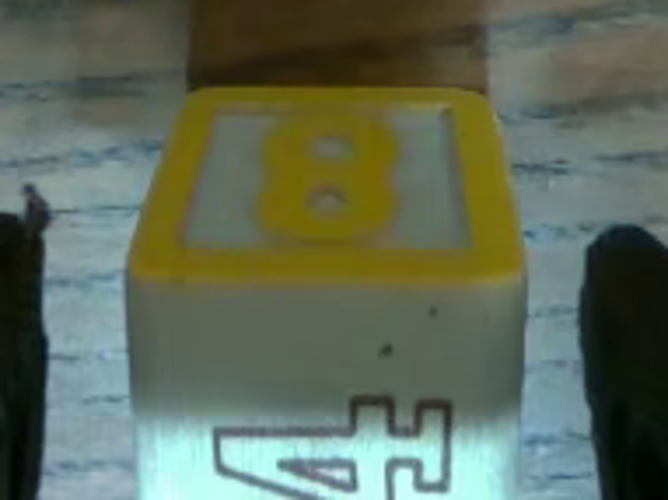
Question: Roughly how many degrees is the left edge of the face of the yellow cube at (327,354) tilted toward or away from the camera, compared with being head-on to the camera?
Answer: Toward the camera by 1°.

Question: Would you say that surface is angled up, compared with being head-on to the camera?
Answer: No.

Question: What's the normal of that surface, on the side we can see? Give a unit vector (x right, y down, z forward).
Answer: x=0.03, y=0.45, z=-0.89

